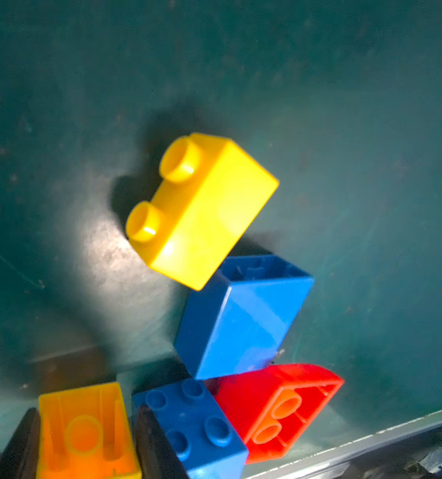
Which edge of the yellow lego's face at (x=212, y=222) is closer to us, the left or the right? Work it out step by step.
Normal (right, down, forward): x=0.56, y=0.42, z=-0.71
Result: the left edge
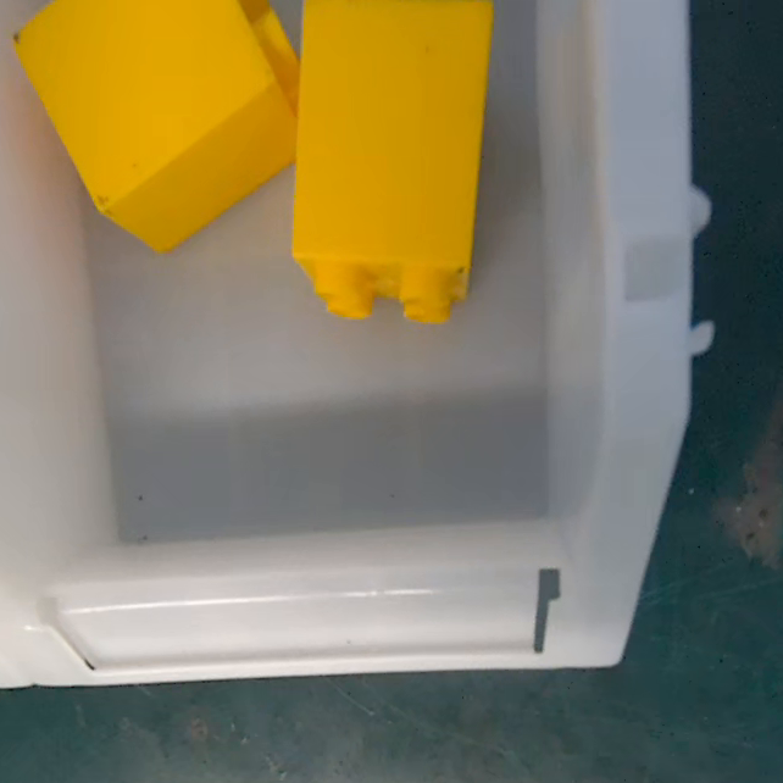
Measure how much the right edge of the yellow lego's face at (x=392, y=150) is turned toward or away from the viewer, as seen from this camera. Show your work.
Normal (right, down, forward): x=-0.08, y=-0.06, z=-1.00
Result: toward the viewer by 5°
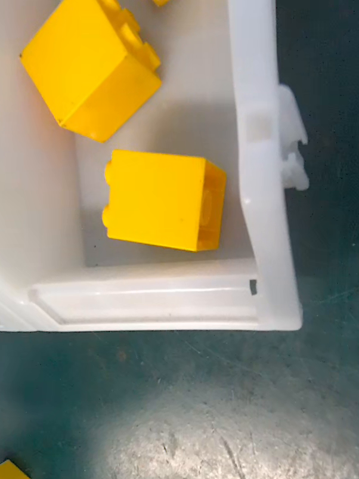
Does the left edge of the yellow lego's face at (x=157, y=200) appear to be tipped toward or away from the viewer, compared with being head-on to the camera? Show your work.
Normal (right, down, forward): x=-0.36, y=-0.02, z=-0.93
Result: away from the viewer
